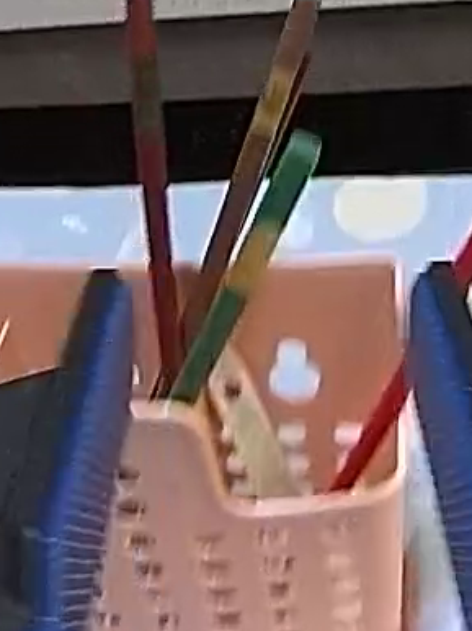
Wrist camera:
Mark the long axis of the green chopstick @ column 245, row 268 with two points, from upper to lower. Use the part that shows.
column 311, row 134 and column 180, row 401
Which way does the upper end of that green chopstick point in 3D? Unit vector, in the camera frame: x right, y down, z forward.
x=0.35, y=-0.69, z=-0.63
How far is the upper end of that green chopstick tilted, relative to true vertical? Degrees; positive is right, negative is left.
27
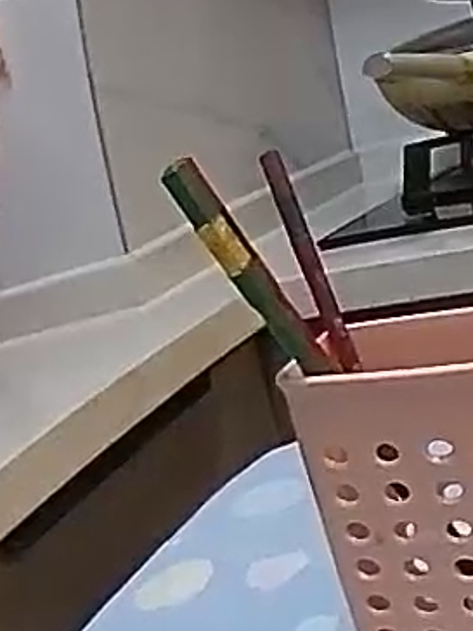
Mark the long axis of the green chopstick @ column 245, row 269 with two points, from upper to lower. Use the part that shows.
column 172, row 162 and column 320, row 376
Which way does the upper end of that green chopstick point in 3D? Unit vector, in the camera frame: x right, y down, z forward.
x=-0.58, y=-0.76, z=-0.28
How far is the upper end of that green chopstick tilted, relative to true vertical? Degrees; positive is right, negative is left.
-21
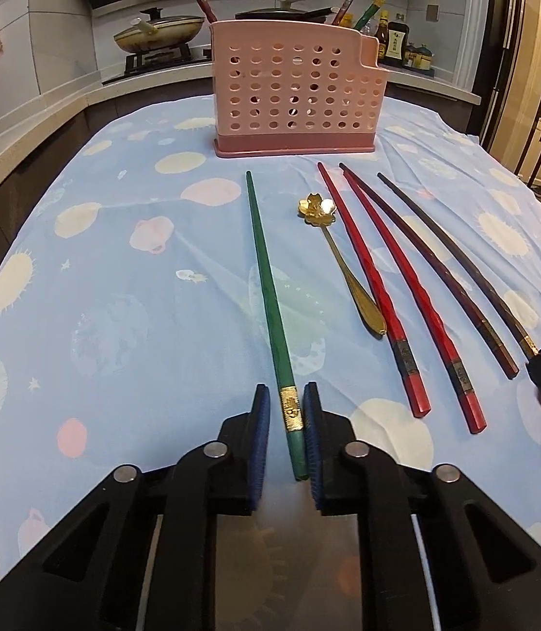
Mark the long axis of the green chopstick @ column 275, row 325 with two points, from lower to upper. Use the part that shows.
column 304, row 479 and column 248, row 171
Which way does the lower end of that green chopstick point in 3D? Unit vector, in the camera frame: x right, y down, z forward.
x=0.14, y=0.79, z=-0.59
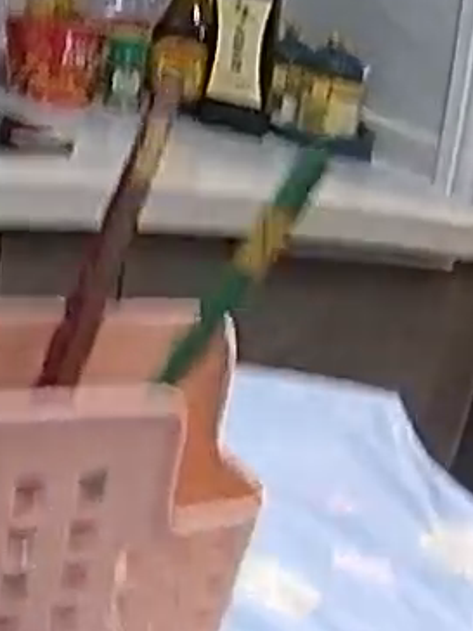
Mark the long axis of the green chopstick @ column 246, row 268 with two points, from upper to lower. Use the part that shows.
column 325, row 148 and column 164, row 387
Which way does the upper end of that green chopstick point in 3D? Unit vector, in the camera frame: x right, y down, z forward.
x=0.58, y=-0.81, z=-0.02
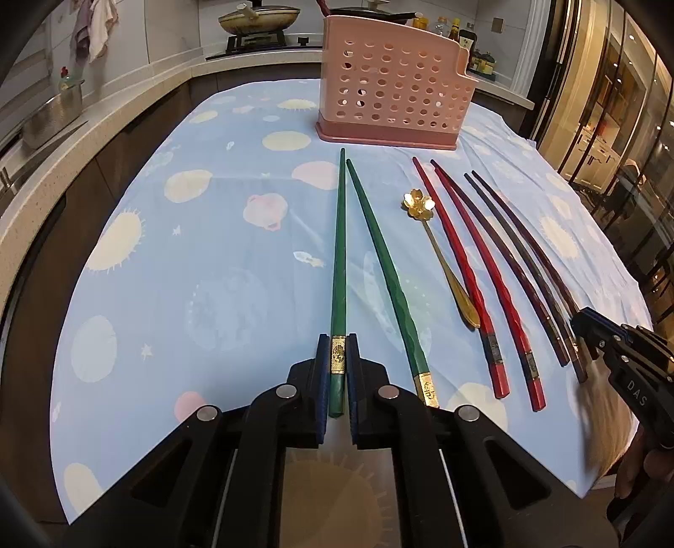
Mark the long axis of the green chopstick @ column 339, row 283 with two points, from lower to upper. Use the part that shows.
column 336, row 417 and column 342, row 148
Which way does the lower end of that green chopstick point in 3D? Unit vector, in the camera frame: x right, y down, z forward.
x=-0.02, y=0.80, z=-0.60
